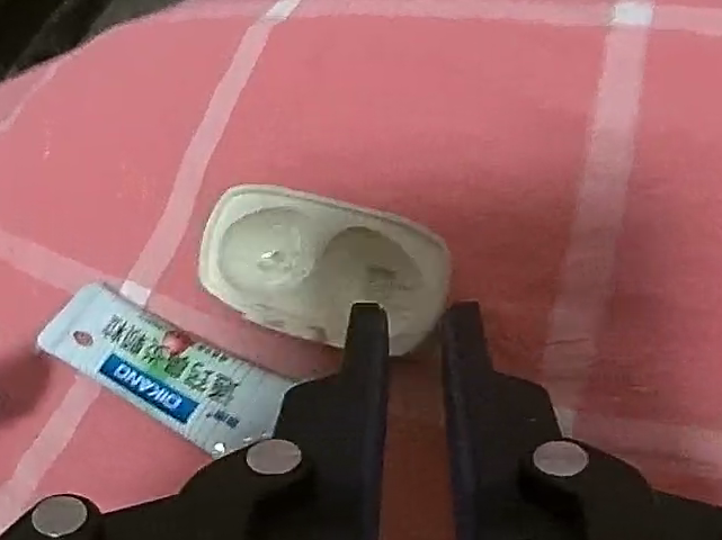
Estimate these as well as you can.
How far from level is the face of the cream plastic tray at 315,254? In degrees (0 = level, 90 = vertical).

23 degrees

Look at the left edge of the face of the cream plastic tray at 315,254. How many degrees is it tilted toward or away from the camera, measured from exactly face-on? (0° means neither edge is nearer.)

17 degrees away from the camera

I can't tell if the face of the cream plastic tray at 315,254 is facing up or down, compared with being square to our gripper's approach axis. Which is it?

up

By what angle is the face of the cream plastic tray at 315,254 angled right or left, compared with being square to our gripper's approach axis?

12 degrees left

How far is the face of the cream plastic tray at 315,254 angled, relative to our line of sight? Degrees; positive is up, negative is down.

8

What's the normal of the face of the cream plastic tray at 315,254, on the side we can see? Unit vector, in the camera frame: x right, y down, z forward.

x=-0.23, y=-0.11, z=-0.97

